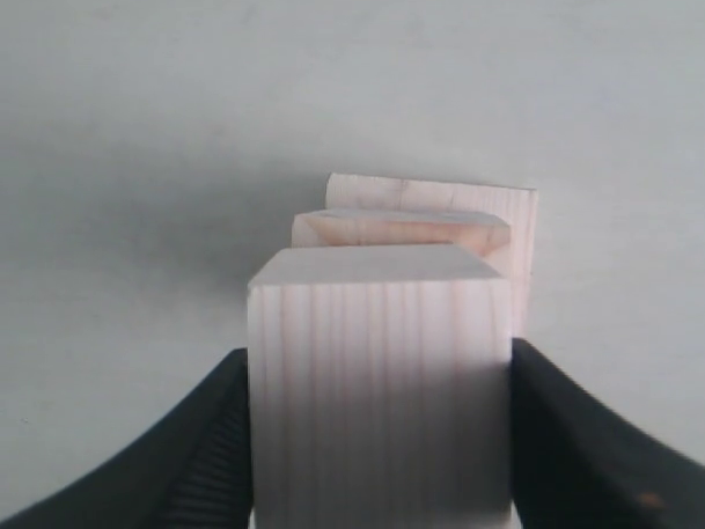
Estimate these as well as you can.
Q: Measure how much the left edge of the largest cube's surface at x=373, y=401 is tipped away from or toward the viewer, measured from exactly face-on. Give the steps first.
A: Normal (right, down, forward): (0.03, 0.02, -1.00)
Result: 4° toward
